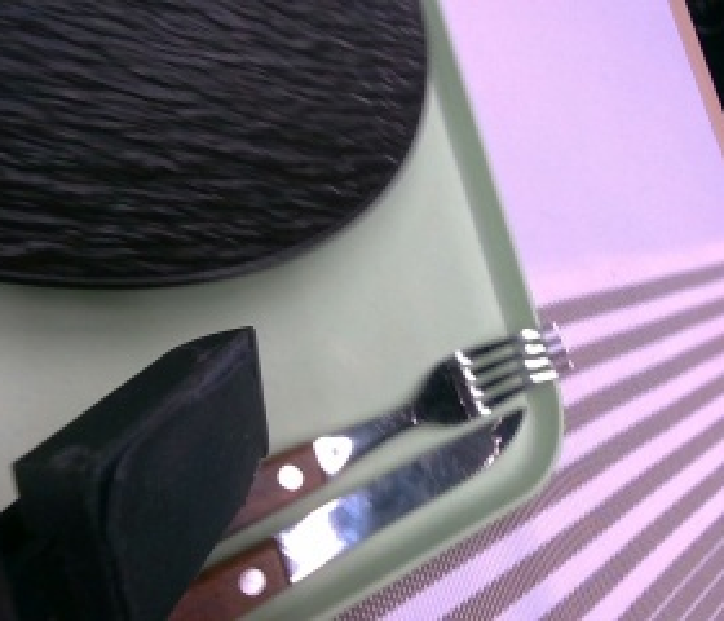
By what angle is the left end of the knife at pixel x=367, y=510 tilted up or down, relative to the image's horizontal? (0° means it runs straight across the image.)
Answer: Down by 29°
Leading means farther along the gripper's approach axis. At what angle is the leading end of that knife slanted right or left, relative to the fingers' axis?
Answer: Right by 40°
